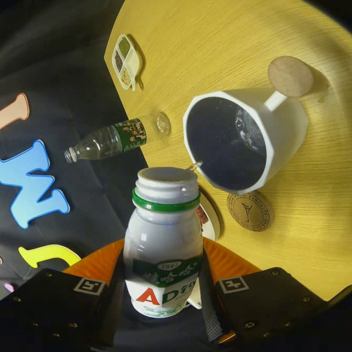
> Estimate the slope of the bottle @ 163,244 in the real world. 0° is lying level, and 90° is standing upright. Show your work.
Ends: lower 158,317; upper 167,167
Axis, upper to lower (right, down, forward): x=-0.05, y=1.00, z=0.06
Up: x=-0.80, y=0.43, z=-0.42
Result: 26°
